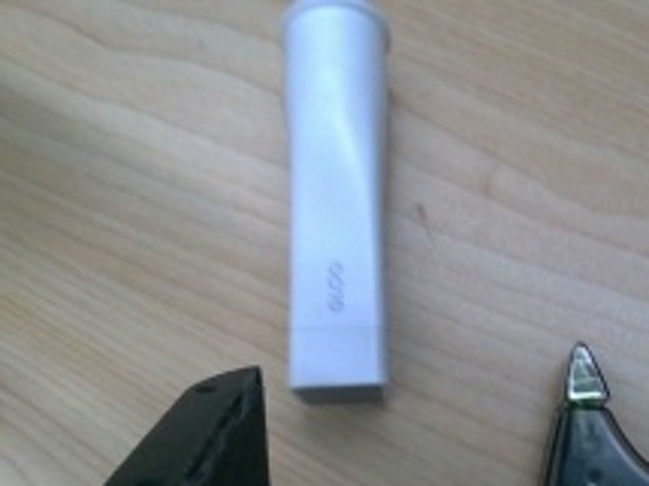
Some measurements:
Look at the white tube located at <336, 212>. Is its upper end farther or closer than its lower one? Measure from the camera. Farther
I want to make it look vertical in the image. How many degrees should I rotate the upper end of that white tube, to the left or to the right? Turn it 1° right
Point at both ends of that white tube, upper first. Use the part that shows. <332, 0> and <340, 398>
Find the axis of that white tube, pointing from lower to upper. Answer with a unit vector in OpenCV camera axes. x=0.00, y=-0.91, z=0.42
